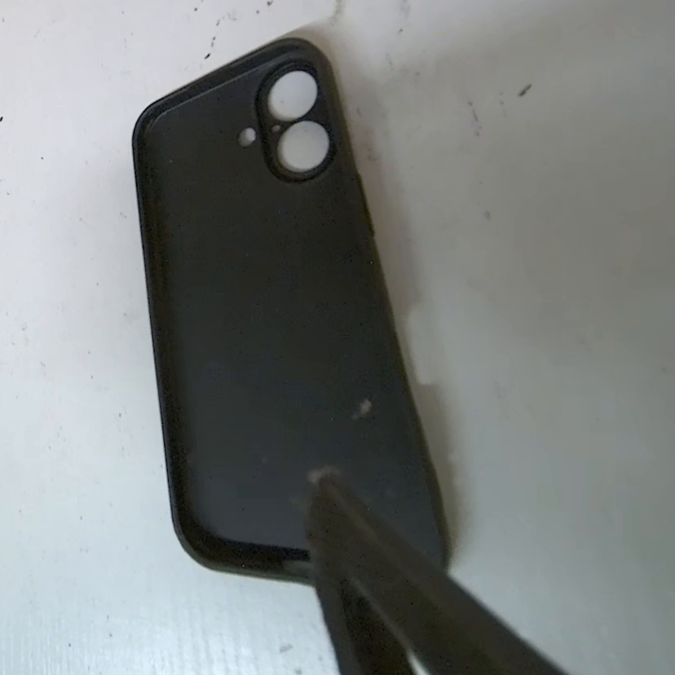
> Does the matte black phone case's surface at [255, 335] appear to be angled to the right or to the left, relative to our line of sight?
left
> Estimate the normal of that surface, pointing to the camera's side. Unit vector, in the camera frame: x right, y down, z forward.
x=-0.29, y=-0.05, z=-0.96
